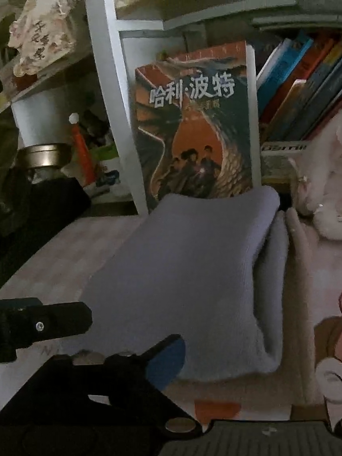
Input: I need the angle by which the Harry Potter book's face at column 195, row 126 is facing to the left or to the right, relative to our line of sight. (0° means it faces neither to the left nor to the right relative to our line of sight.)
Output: left by 35°
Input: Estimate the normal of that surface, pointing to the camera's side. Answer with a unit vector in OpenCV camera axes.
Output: [-0.62, 0.32, -0.71]
